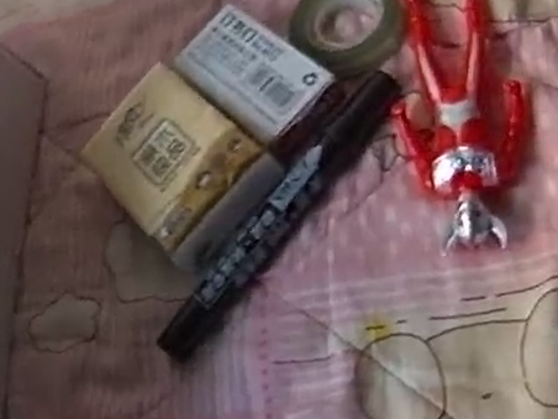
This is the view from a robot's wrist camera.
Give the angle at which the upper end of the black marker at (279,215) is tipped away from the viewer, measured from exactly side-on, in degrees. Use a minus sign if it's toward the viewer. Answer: 3
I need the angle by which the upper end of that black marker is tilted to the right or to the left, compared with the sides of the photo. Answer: 39 degrees right.
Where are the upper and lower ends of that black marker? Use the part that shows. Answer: (390,76) and (168,354)
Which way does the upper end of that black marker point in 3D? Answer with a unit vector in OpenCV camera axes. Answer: [0.62, -0.78, 0.06]
